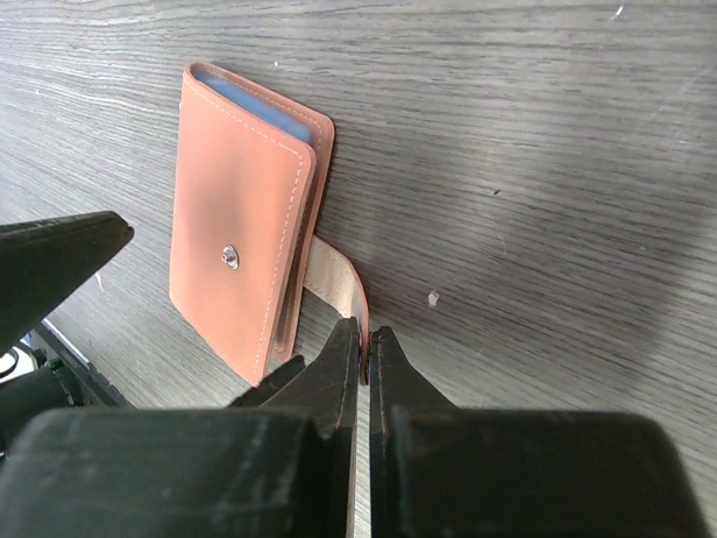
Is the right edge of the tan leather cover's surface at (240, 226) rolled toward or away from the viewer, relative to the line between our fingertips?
toward
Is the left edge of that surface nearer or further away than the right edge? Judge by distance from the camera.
further away
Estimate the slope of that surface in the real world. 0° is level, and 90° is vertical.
2 degrees
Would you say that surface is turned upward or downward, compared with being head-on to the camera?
down
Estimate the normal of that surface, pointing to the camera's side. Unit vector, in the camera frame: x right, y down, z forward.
[-0.67, 0.22, -0.71]
